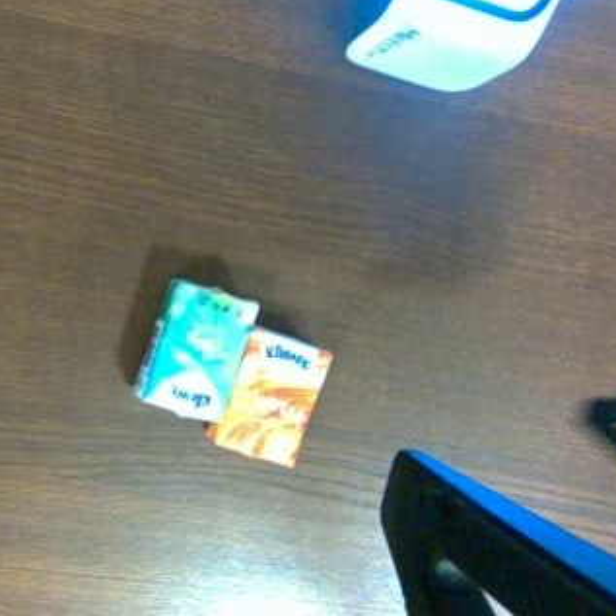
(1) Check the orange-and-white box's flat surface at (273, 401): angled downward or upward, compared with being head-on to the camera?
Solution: downward
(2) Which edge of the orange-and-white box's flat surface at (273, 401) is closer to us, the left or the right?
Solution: the left edge
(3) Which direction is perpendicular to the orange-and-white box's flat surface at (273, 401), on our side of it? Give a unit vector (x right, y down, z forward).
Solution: [0.38, 0.13, -0.91]
